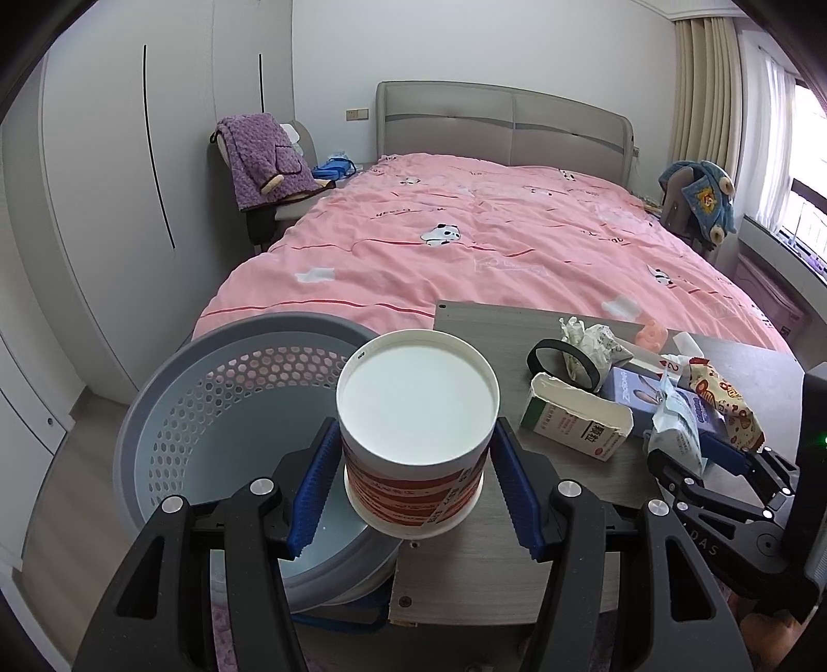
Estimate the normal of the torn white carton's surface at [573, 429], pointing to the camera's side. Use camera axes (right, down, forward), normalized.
x=-0.53, y=0.49, z=-0.69
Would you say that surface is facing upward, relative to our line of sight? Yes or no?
No.
